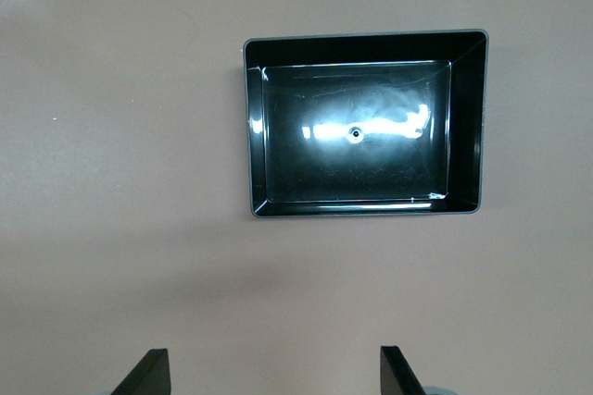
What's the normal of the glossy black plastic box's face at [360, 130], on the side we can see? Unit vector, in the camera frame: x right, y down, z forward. x=-0.05, y=0.10, z=-0.99
